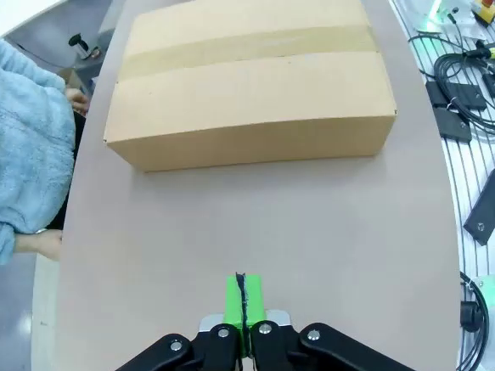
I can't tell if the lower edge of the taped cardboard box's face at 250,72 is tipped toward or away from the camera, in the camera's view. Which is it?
Toward

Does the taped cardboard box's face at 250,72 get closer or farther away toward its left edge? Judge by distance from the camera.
Farther away

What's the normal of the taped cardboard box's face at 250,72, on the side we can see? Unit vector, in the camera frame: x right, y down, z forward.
(-0.17, -0.33, -0.93)

